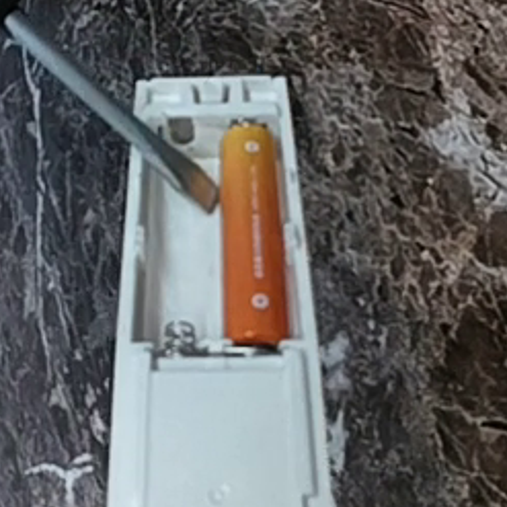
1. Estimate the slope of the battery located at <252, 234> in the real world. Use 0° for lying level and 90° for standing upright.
21 deg
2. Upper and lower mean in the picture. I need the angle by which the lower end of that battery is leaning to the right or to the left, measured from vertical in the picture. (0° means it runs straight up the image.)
right by 4 deg
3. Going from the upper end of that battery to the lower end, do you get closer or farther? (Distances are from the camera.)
closer
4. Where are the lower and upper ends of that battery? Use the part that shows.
<260, 346> and <245, 122>
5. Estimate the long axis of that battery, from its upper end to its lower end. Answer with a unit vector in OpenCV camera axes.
(0.06, 0.83, -0.55)
